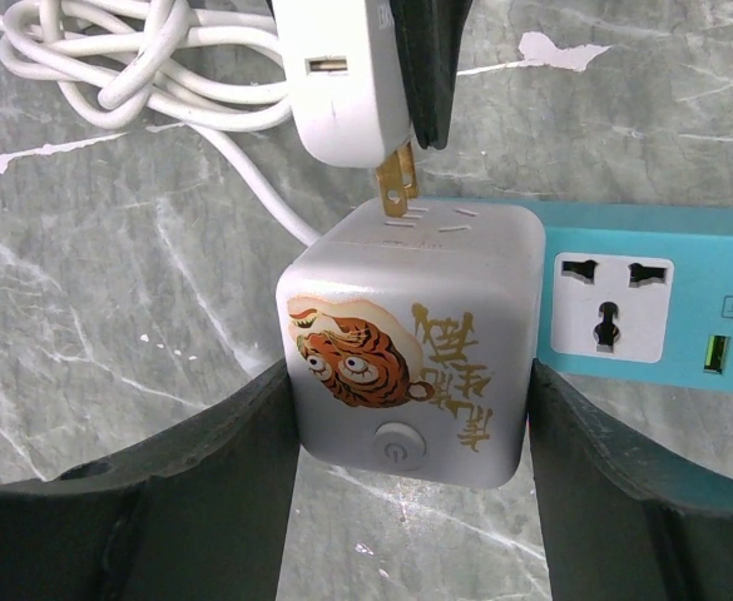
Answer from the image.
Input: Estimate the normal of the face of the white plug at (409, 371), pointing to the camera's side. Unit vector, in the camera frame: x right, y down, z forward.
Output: [-0.32, 0.42, -0.85]
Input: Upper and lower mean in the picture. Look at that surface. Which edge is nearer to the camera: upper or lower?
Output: the upper edge
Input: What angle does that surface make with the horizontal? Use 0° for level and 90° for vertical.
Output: 26°
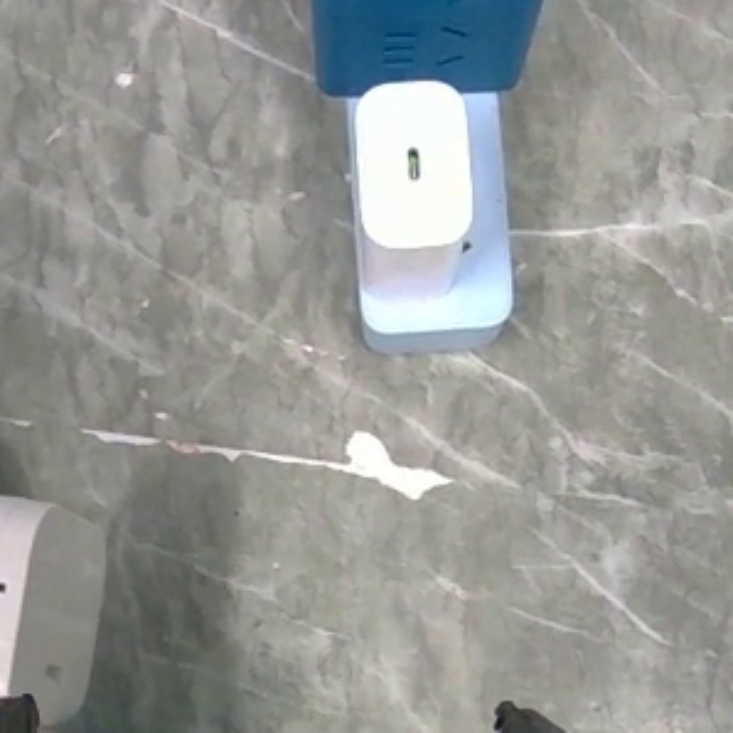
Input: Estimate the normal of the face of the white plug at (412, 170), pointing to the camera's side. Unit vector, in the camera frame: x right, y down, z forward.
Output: [0.02, -0.26, -0.97]
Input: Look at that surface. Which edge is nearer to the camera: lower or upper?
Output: the lower edge
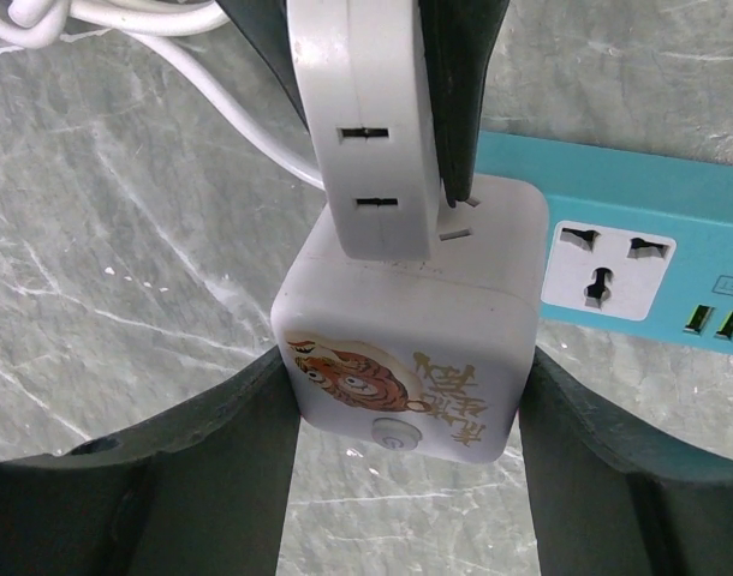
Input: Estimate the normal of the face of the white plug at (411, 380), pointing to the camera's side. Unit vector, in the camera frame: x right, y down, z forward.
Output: [-0.27, 0.62, -0.74]
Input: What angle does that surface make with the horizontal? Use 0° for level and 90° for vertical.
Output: 22°
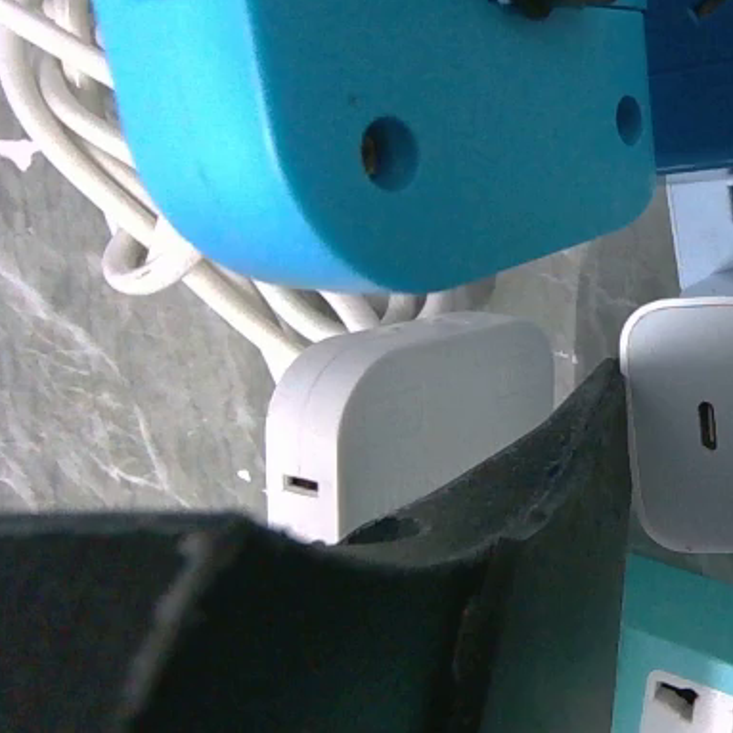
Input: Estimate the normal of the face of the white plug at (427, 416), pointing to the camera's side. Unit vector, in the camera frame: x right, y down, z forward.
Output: [0.72, 0.13, -0.69]
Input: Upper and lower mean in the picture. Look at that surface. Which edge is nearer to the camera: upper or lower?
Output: the upper edge
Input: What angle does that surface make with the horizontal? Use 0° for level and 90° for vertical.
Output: 88°
